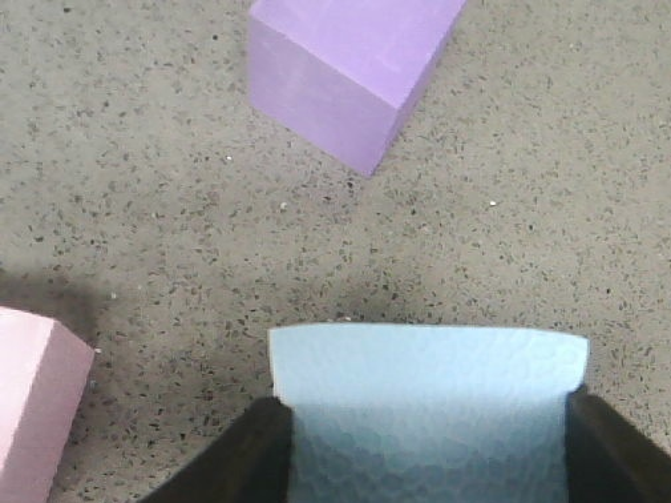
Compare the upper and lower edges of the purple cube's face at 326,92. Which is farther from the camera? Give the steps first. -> Normal (right, down, forward): x=-0.51, y=0.80, z=-0.32
Result: lower
